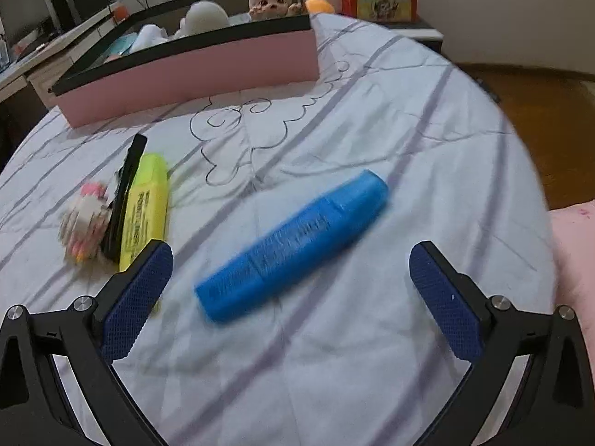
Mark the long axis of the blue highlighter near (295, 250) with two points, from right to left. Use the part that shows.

(385, 182) and (201, 311)

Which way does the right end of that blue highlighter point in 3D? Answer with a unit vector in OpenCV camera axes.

(0.81, -0.57, 0.17)

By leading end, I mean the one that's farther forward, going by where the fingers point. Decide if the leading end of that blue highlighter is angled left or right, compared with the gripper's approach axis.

Right

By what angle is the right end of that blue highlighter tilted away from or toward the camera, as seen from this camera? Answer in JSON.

{"direction": "away", "degrees": 7}

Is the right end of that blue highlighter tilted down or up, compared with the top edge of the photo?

Up

